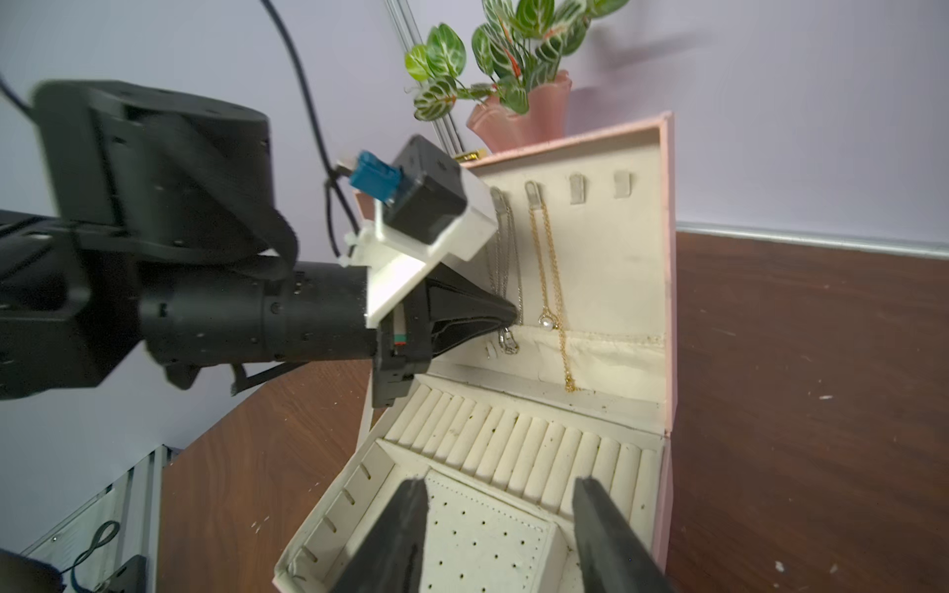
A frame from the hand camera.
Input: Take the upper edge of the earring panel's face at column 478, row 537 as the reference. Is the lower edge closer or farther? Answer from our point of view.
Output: Closer
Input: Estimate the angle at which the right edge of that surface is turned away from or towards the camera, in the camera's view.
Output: 20° towards
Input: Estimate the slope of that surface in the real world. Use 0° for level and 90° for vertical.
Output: 1°
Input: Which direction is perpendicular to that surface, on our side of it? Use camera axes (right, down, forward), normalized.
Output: [-0.33, -0.76, -0.56]
